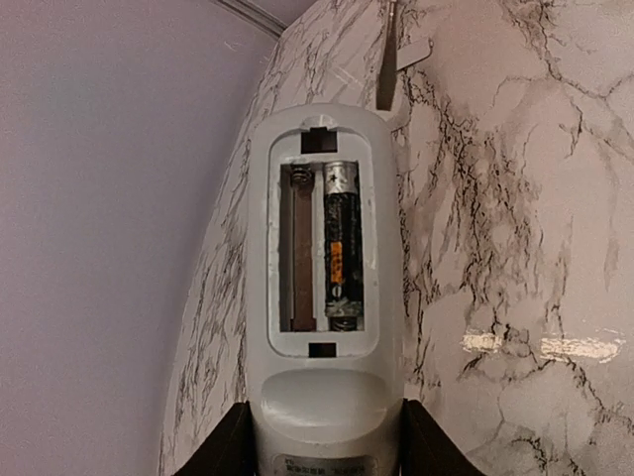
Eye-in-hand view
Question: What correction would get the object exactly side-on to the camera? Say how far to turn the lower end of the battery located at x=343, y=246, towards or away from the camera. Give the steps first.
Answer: Ends: lower x=345, y=330; upper x=340, y=161
Axis, upper to lower (right, down, forward): [0.02, 0.98, -0.19]
Result: turn it away from the camera by 10°

